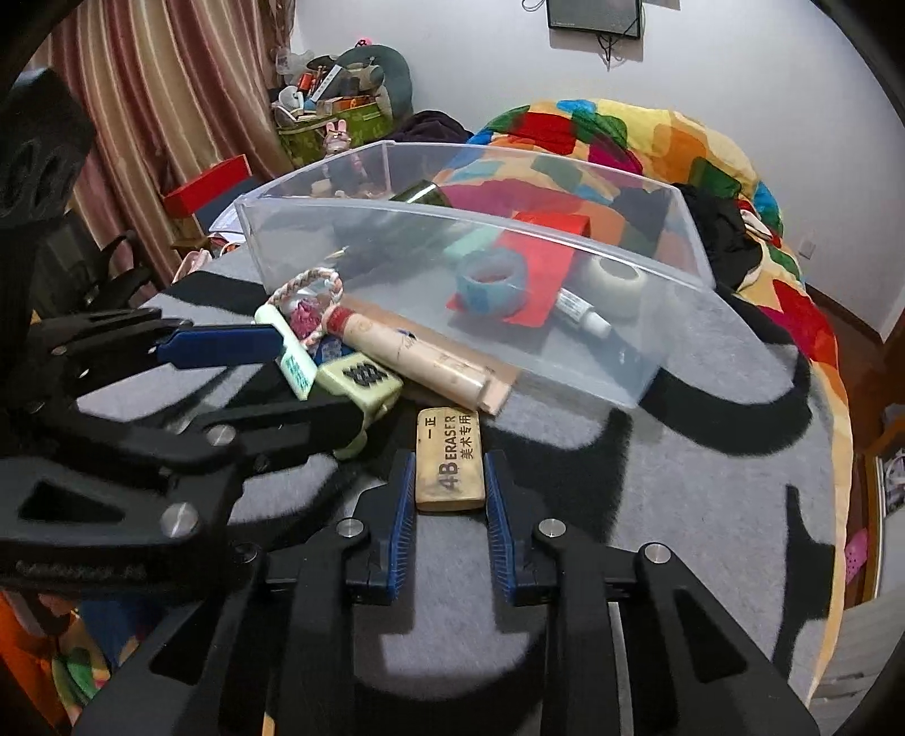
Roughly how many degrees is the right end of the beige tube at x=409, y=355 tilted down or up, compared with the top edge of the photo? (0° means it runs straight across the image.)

down by 27°

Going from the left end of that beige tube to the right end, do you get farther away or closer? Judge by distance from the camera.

closer

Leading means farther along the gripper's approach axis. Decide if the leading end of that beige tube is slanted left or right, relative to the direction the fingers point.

left

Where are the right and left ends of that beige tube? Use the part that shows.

x=492, y=398 and x=326, y=314

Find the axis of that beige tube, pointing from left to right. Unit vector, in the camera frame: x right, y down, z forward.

(0.85, 0.42, -0.30)

